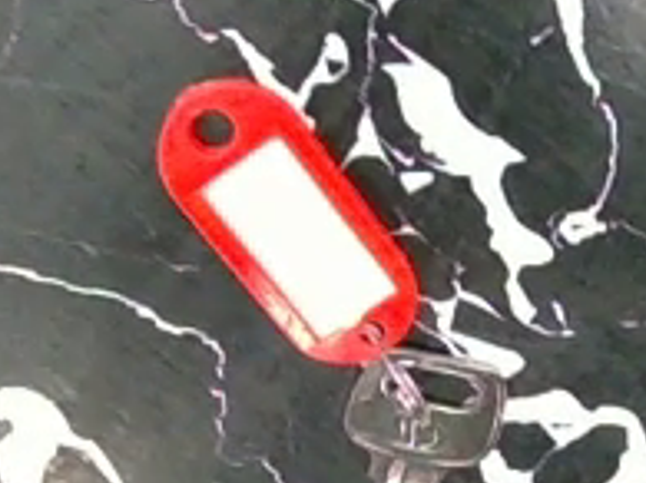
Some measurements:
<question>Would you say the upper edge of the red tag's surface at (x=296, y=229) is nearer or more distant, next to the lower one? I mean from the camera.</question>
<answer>Nearer</answer>
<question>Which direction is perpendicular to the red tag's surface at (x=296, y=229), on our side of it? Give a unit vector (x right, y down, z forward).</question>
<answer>[-0.03, 0.39, -0.92]</answer>
